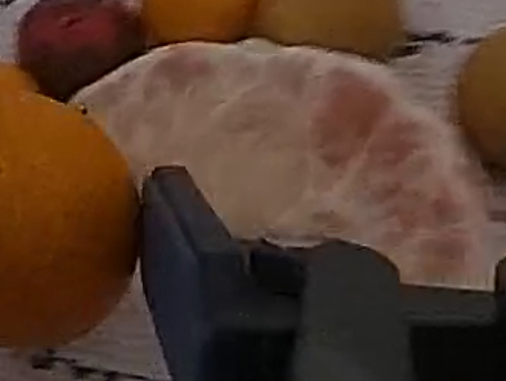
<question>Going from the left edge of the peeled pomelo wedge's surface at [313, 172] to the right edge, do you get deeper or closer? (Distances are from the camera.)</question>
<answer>Closer</answer>
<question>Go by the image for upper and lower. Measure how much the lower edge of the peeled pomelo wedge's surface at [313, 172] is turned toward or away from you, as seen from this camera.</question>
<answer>27° toward</answer>
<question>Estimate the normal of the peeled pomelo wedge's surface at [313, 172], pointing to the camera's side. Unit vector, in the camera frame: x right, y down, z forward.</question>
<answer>(-0.37, -0.42, -0.83)</answer>
